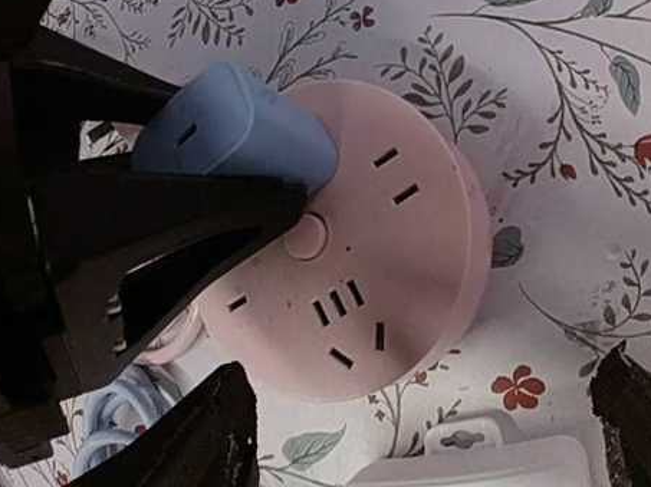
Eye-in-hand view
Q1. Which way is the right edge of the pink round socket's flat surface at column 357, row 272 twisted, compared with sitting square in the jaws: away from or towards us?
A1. Towards.

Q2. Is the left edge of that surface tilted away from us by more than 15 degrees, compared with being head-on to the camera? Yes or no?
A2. Yes.

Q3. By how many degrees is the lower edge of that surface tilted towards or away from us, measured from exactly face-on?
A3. 1 degree towards.

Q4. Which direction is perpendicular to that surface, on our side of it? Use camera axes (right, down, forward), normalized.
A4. x=-0.46, y=-0.08, z=-0.89

